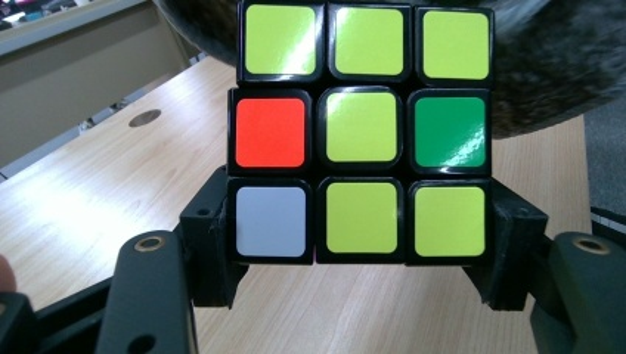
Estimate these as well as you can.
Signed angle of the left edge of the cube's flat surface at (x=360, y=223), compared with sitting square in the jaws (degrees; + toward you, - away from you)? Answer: -2
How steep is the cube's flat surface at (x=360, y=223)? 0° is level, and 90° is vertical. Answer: 52°
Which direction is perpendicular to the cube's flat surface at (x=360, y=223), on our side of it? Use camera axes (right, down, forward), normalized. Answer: [-0.04, 0.01, -1.00]
